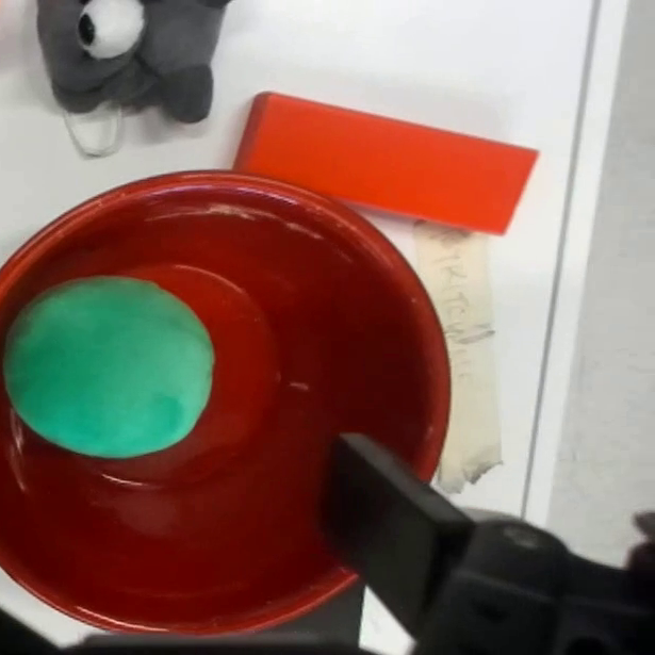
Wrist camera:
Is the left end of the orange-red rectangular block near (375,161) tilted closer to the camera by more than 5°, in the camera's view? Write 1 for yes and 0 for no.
1

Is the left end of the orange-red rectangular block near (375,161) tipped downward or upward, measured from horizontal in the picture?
Up

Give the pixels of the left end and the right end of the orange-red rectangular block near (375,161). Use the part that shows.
(245,126) and (521,200)

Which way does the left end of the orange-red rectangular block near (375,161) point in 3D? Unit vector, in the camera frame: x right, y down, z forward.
(-0.87, -0.27, -0.41)

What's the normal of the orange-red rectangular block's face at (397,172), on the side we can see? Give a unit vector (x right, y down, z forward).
(0.34, 0.24, -0.91)

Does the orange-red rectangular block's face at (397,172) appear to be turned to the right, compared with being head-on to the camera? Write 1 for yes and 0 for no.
1

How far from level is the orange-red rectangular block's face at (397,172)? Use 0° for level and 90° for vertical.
3°

